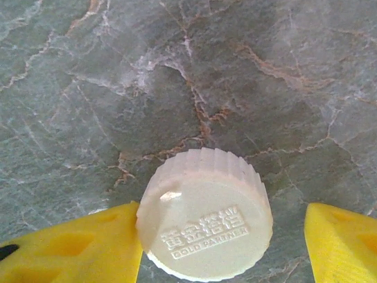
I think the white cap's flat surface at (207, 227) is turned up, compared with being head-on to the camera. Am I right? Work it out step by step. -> Normal (right, down, forward): x=-0.12, y=0.41, z=-0.91
Result: No.
